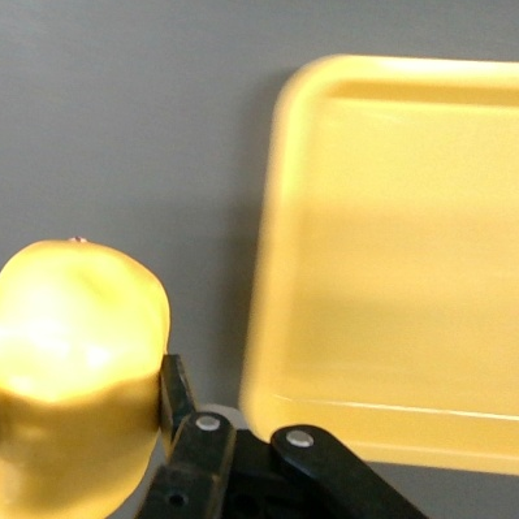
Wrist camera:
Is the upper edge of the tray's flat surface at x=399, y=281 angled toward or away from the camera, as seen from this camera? Toward the camera
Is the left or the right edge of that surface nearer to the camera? The left edge
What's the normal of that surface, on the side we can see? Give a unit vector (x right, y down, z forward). x=0.22, y=0.28, z=-0.93
